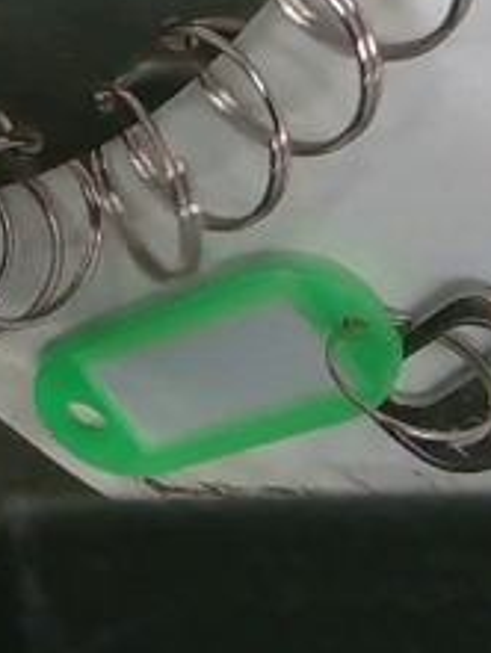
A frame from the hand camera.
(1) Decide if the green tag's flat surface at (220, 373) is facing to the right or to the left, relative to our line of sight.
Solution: Left.
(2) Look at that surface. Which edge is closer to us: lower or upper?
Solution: Upper.
